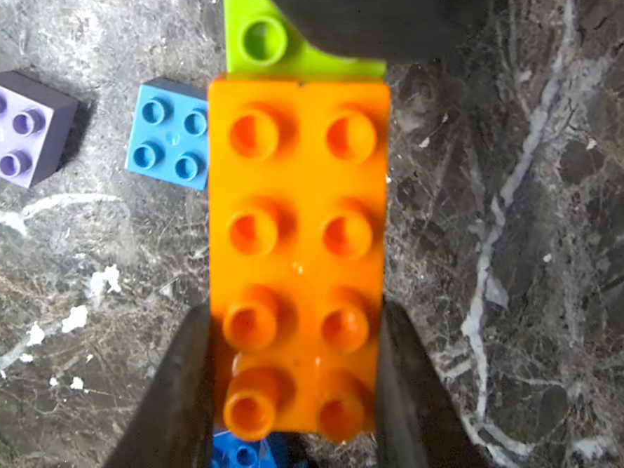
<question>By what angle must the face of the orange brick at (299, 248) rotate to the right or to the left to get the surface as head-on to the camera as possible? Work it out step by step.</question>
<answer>Normal (right, down, forward): [0.05, 0.42, -0.91]
Result: Turn it 1° left</answer>
